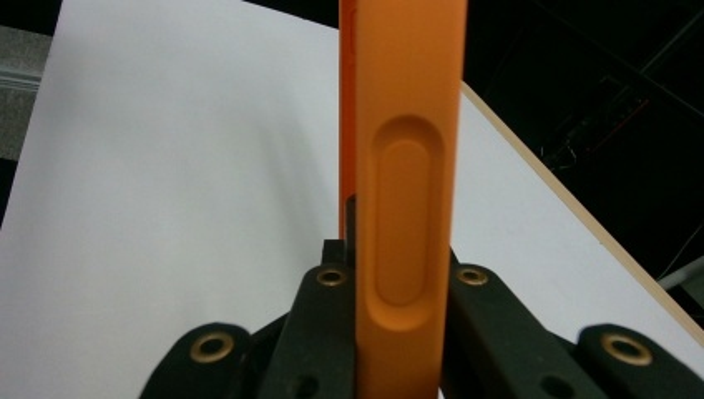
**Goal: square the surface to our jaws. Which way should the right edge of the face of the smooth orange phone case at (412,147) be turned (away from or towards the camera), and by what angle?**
turn it 2° towards the camera

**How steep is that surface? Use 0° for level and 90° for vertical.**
66°

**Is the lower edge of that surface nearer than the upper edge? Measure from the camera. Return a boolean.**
false

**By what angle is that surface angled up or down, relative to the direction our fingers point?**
0°

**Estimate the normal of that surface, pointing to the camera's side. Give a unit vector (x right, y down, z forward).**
(0.05, 0.31, -0.95)

